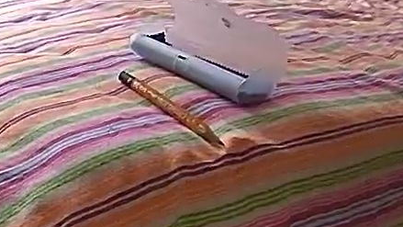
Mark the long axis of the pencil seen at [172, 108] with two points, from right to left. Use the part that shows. [224, 144] and [119, 75]
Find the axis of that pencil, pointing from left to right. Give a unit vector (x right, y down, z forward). (0.62, 0.35, -0.70)
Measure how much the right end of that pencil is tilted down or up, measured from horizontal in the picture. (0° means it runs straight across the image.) down by 33°
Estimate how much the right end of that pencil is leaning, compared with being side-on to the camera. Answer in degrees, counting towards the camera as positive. 48
